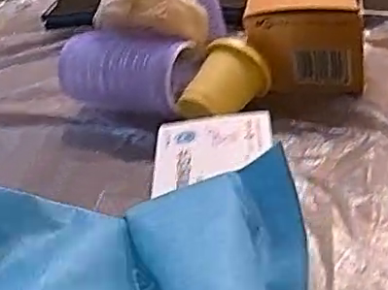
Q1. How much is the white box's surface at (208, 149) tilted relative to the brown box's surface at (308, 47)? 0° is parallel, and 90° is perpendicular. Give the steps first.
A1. Normal (right, down, forward): x=-0.20, y=-0.79, z=-0.59
Other normal: x=-0.16, y=0.51, z=-0.85
Result: 83°

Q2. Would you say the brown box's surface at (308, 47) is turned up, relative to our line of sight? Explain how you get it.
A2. Normal (right, down, forward): x=-0.16, y=0.51, z=-0.85
Result: No

